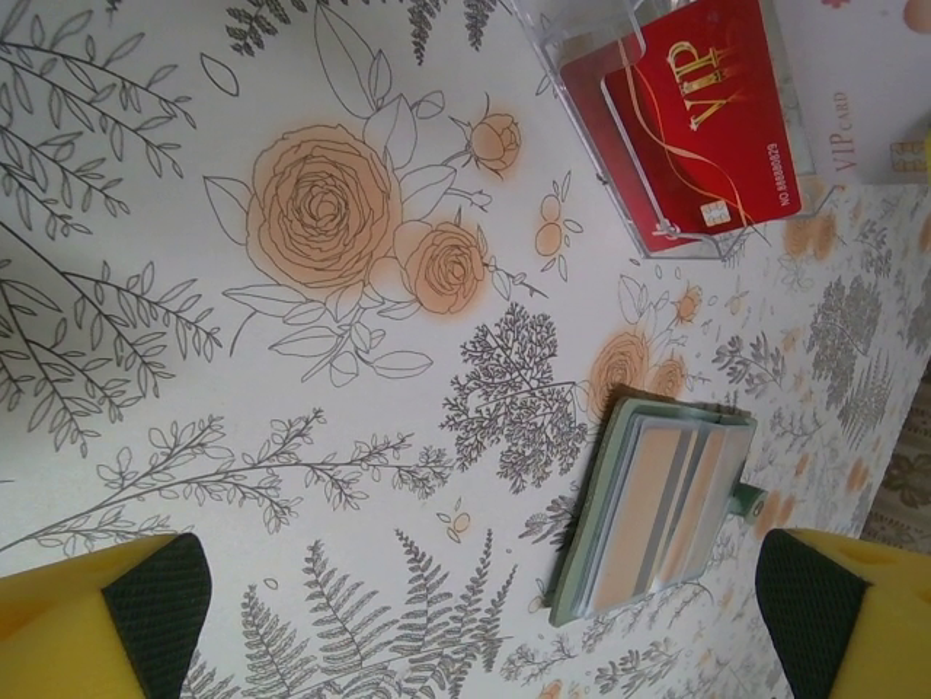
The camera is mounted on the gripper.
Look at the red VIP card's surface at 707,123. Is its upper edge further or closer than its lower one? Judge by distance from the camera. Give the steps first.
Normal (right, down, forward): [-0.19, 0.82, -0.54]
Result: Closer
